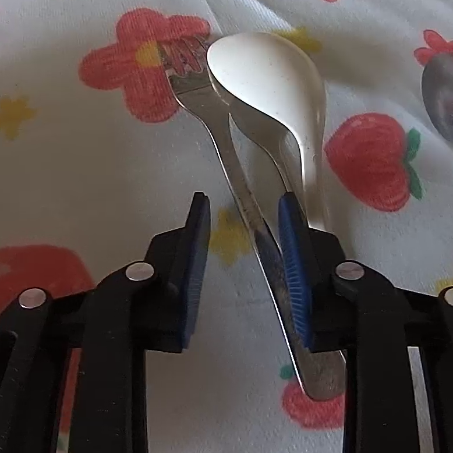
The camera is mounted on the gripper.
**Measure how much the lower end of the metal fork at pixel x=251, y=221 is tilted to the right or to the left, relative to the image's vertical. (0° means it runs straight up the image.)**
22 deg right

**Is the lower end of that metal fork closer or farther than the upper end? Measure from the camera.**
closer

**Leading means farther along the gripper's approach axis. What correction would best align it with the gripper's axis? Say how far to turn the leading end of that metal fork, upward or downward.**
turn it 46 deg down

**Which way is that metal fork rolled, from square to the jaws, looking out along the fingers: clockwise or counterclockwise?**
CCW

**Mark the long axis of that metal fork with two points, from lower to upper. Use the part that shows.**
x=326, y=400 and x=182, y=36

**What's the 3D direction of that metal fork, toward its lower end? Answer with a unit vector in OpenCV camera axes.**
x=0.34, y=0.92, z=-0.18

